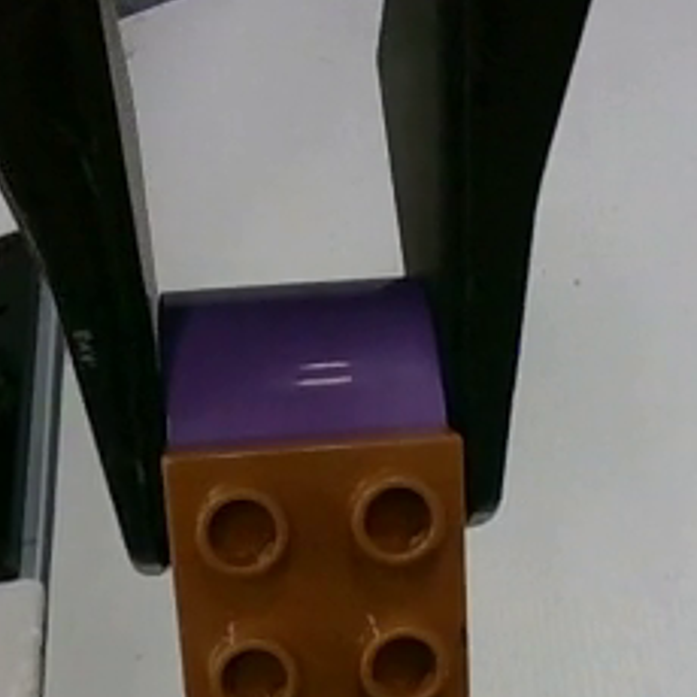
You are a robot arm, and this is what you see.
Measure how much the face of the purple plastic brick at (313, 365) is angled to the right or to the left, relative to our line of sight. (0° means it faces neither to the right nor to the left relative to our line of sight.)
1° left
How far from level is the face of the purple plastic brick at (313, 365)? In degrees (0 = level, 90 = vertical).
19°
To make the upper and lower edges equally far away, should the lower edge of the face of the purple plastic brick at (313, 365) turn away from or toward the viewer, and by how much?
Turn it 44° away from the viewer
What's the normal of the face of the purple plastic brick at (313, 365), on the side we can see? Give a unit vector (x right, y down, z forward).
(0.01, -0.70, -0.72)
